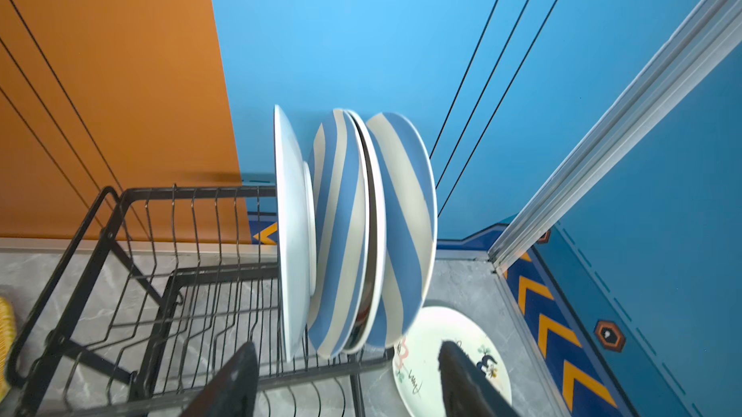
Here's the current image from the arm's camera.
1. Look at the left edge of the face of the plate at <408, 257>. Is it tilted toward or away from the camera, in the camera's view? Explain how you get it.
Normal (right, down, forward): (-0.83, -0.03, -0.55)
Result: away from the camera
